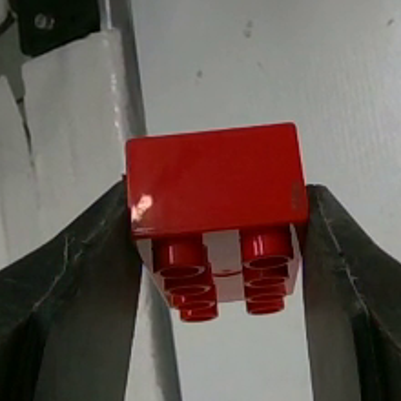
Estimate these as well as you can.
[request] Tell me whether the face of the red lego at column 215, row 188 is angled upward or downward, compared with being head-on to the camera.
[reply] upward
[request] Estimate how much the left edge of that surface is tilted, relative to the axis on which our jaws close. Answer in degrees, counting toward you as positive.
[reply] 0
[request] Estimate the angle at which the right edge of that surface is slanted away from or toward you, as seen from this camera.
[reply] 4° toward me
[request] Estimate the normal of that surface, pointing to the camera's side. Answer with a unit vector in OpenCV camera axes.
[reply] [-0.08, -0.30, -0.95]
